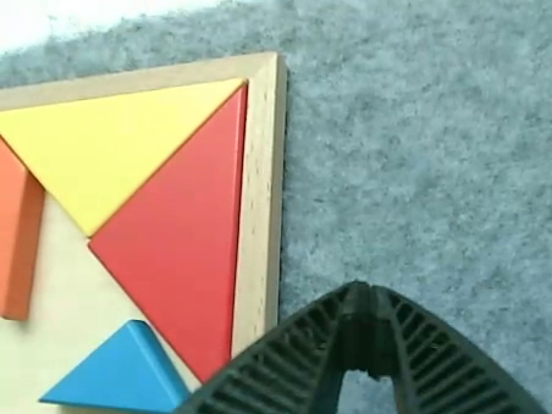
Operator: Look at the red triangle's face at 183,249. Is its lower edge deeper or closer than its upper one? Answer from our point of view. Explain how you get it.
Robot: Normal (right, down, forward): x=-0.38, y=-0.28, z=-0.88
Result: Closer.
